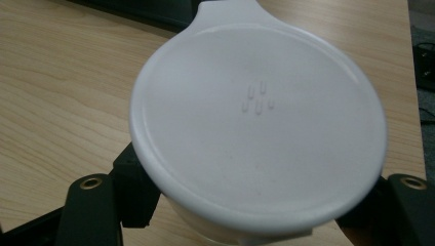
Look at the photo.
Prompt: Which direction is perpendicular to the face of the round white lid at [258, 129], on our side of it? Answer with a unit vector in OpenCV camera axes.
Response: x=0.03, y=-0.47, z=-0.88

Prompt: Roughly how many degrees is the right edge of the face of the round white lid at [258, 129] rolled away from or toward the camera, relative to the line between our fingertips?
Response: 1° away

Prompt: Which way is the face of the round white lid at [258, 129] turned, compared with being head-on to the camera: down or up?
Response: up

